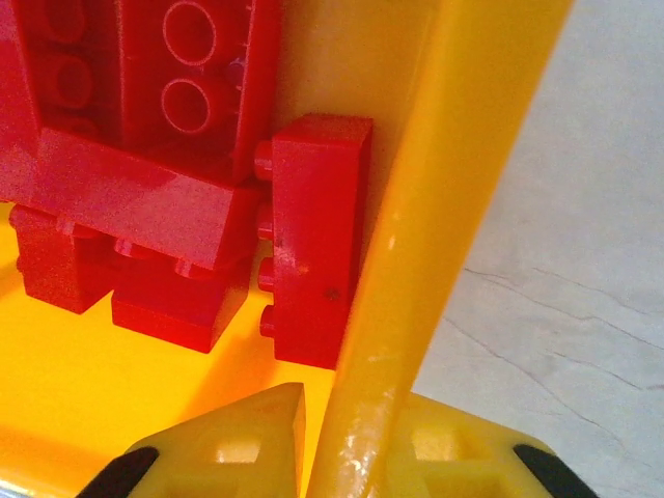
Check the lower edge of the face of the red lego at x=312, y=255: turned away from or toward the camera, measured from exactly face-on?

Away.

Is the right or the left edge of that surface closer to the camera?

Right.

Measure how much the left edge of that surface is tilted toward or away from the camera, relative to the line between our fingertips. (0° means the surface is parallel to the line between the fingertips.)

9 degrees away.

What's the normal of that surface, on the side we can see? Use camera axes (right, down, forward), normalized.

[-0.16, 0.33, -0.93]

